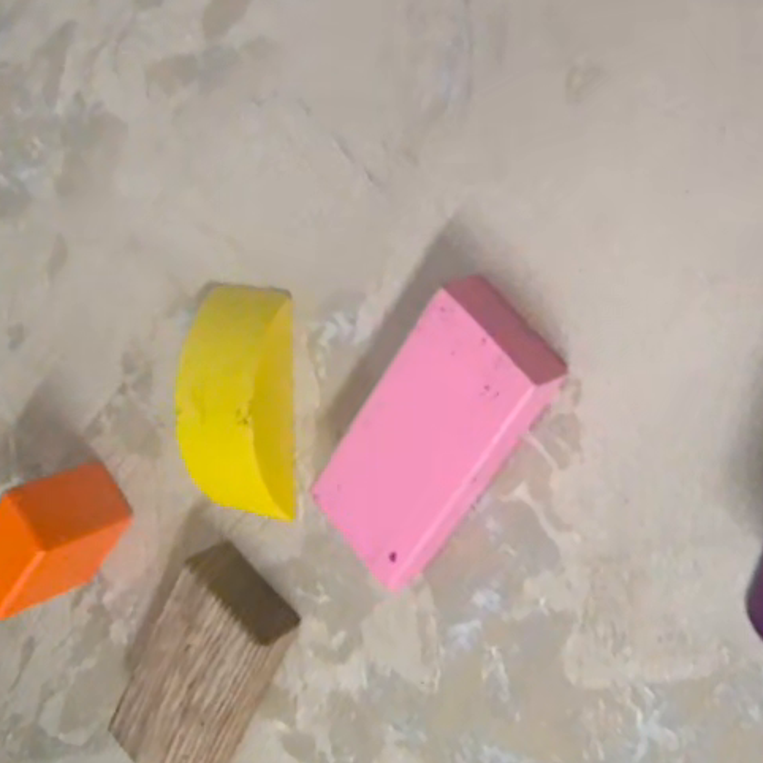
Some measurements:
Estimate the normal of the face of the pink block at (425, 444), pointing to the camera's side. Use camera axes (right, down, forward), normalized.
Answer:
(-0.57, 0.21, -0.80)
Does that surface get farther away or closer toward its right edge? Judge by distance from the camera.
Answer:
Closer.
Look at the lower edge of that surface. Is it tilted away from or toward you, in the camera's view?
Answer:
Away from me.
